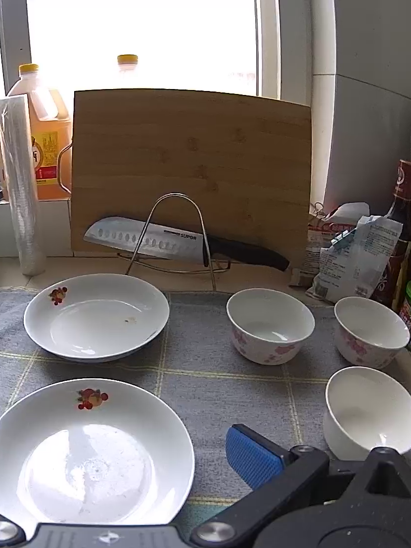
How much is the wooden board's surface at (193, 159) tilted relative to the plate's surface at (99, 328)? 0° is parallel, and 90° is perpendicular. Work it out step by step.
Normal (right, down, forward): [0.08, 0.17, -0.98]
Other normal: [0.08, -0.86, -0.50]
Result: 69 degrees
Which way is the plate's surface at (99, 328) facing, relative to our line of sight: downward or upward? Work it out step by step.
Normal (right, down, forward): [0.08, -0.86, -0.50]
Result: Upward
